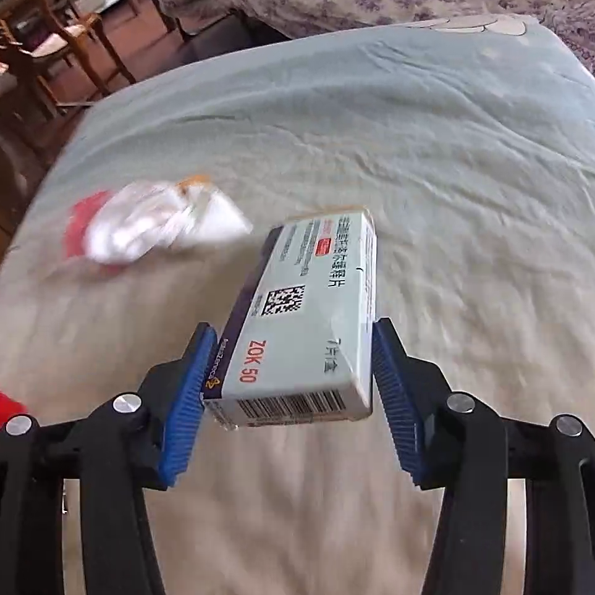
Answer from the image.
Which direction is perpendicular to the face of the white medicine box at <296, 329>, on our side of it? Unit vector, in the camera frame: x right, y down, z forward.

(-0.26, -0.72, -0.64)

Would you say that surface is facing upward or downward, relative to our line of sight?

Up.

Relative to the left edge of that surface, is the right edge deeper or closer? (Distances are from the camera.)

Closer.

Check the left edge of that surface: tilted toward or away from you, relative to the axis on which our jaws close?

Away.

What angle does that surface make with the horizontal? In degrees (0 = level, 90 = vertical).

24°.

